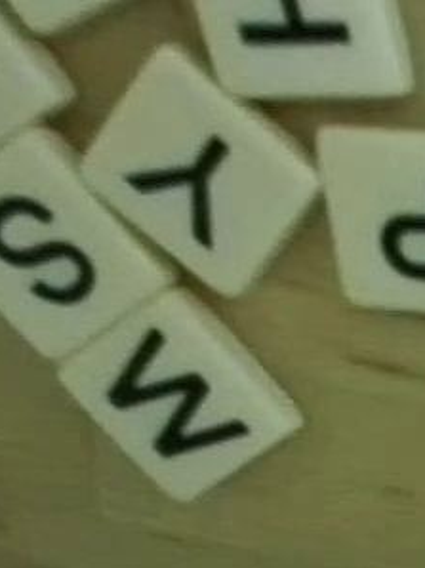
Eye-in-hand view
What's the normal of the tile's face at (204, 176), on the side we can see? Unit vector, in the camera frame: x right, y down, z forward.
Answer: (-0.52, 0.23, -0.82)
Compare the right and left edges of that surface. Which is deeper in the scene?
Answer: The left edge.
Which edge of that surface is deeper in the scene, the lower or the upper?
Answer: The lower edge.
